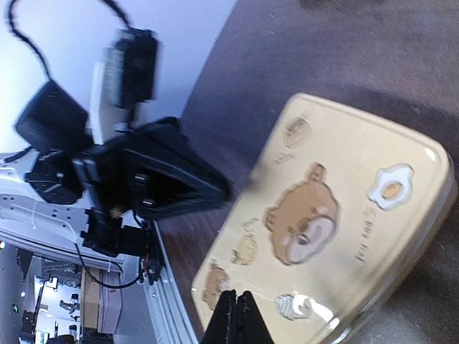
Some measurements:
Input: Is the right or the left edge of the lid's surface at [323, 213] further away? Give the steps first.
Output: Normal (right, down, forward): x=-0.82, y=-0.29, z=-0.48
Result: the left edge
